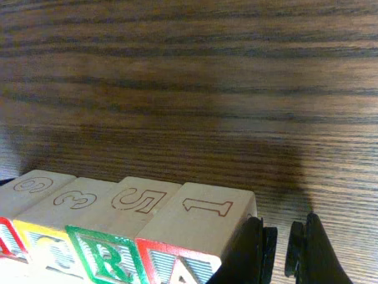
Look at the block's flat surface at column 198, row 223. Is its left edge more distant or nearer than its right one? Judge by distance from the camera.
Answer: more distant
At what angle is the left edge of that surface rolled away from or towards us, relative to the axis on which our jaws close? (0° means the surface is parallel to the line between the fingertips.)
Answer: 4 deg away
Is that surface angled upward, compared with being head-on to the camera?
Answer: yep
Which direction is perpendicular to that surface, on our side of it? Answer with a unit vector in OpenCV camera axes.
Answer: (-0.20, -0.86, -0.47)
